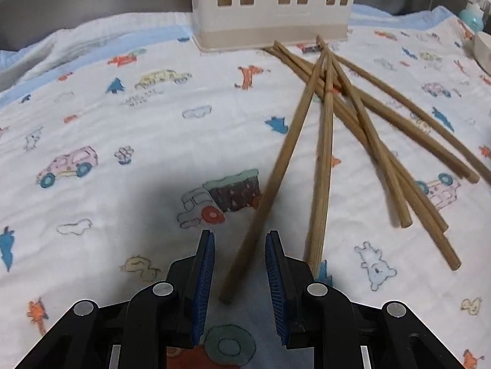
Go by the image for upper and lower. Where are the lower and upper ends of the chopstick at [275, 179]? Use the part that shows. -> [223, 302] and [321, 52]
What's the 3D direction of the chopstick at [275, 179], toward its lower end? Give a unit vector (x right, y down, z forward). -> [-0.36, 0.77, -0.52]
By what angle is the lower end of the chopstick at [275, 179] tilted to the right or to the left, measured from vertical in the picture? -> 21 degrees left.
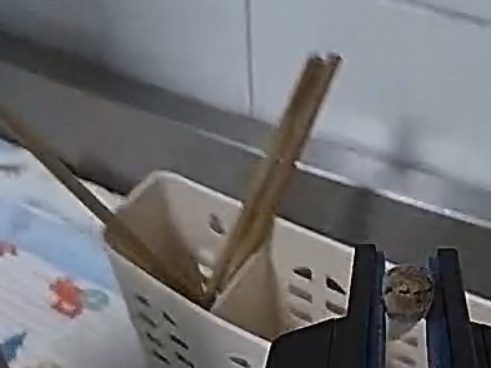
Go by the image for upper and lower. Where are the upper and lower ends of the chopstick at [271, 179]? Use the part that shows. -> [330, 52] and [214, 307]
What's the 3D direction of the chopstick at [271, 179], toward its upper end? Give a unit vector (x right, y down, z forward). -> [0.33, -0.76, -0.56]
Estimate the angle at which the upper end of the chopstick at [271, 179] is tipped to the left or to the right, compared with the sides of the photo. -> 24 degrees right.
